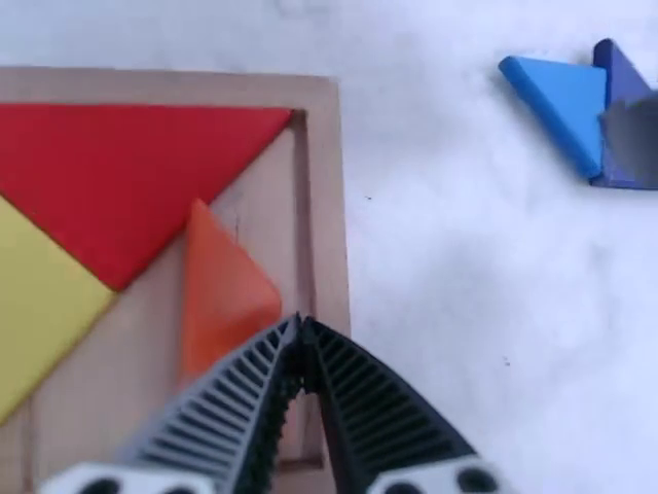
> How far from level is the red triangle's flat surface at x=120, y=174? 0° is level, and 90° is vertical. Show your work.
Normal (right, down, forward): (0.17, -0.05, -0.99)
Up: (0.17, -0.07, -0.98)
Result: 1 deg
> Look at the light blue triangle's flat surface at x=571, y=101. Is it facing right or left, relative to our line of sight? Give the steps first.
Normal (right, down, forward): (0.17, -0.05, -0.98)
Result: Right
